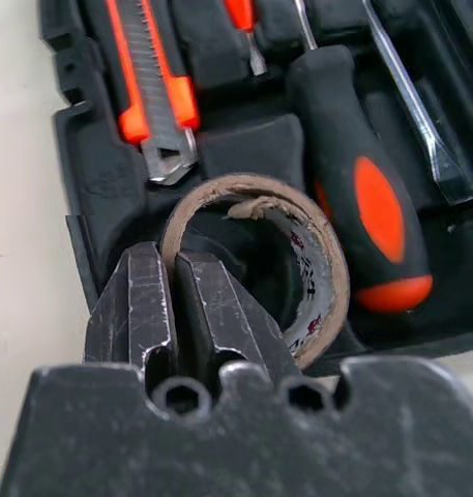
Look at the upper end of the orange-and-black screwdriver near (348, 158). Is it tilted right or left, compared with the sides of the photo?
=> left
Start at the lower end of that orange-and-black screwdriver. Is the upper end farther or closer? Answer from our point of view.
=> farther
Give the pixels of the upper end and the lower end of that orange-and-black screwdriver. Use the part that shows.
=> (289, 4) and (406, 310)
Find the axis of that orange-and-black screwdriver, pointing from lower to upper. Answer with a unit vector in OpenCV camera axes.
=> x=-0.24, y=-0.94, z=0.26
